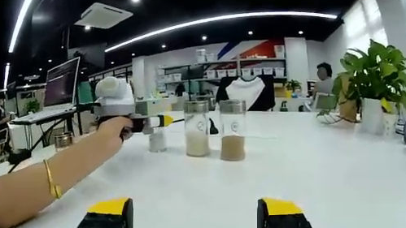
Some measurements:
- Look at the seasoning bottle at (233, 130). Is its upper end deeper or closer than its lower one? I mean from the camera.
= closer
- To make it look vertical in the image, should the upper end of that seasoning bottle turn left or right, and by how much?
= 0 degrees
